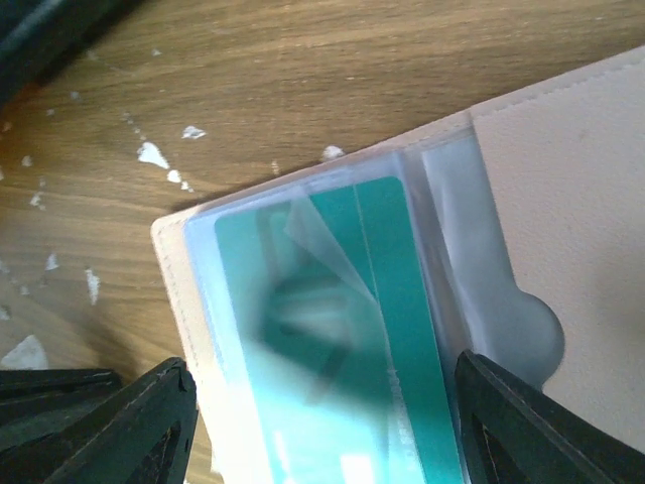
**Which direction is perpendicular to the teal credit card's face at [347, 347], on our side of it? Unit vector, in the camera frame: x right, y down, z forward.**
x=-0.36, y=0.14, z=-0.92

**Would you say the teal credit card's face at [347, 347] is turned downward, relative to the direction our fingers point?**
No.

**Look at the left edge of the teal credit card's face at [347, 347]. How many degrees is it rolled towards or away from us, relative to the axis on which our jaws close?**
21 degrees away.

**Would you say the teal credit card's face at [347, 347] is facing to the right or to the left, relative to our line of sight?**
Left.

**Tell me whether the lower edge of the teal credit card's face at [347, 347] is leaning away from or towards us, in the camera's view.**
Away.

